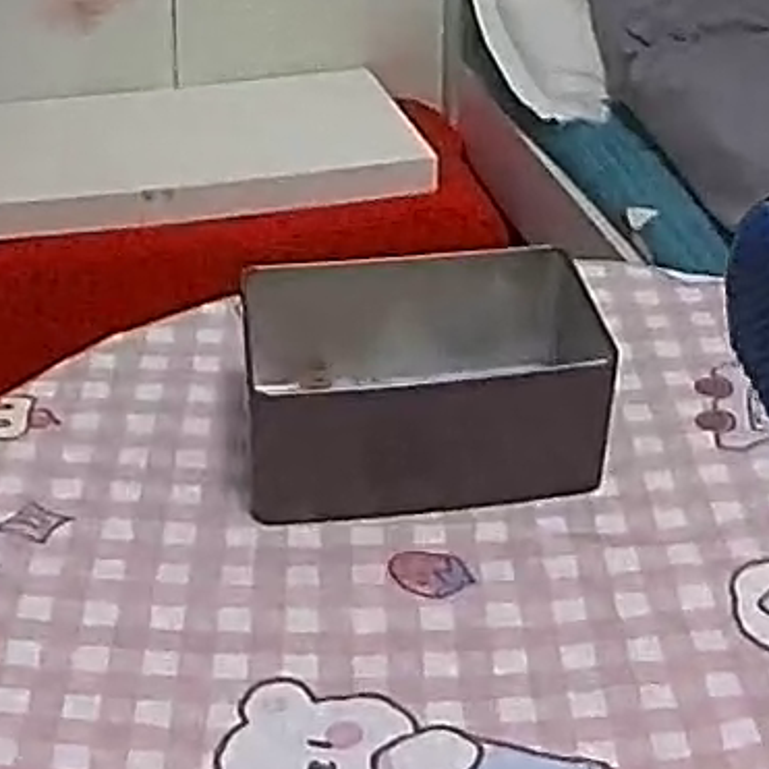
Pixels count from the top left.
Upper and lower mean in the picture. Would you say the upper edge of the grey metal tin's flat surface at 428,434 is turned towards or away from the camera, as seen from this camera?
towards
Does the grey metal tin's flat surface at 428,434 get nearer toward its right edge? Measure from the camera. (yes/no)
no
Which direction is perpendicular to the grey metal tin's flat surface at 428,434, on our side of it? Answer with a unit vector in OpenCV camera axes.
(0.15, 0.58, -0.80)
